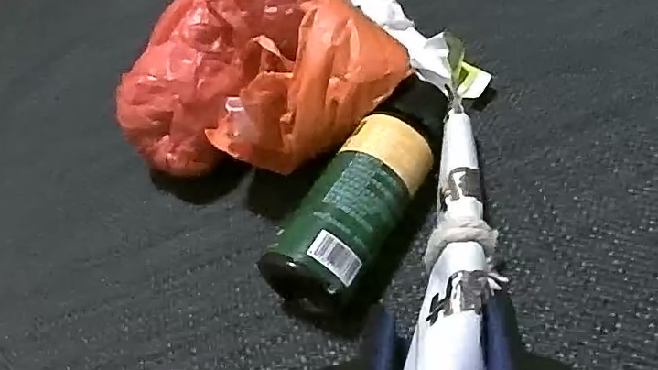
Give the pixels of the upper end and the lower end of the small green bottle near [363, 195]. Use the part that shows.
[435, 86] and [294, 305]

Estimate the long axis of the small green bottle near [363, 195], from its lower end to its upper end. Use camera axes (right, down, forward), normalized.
[0.51, -0.72, 0.47]

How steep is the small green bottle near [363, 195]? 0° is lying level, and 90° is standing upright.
0 degrees

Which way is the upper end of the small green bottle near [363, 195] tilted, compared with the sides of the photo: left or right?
right

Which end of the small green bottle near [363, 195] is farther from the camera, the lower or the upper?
the upper end

